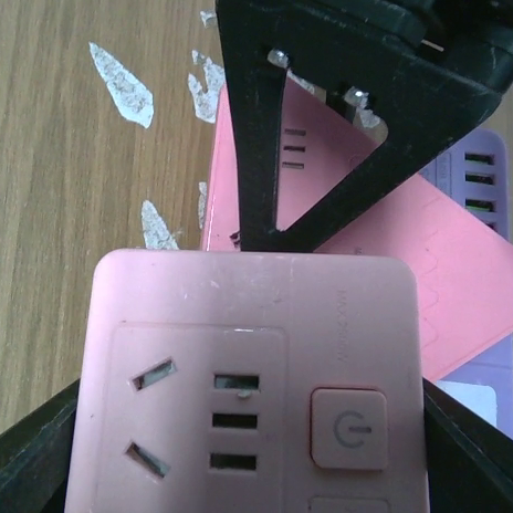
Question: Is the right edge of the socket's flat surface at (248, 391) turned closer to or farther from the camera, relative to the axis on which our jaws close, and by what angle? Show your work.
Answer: Normal (right, down, forward): [-0.02, -0.18, -0.98]
Line between the fingertips: [1.00, -0.01, 0.02]
Result: 2° closer to the camera.

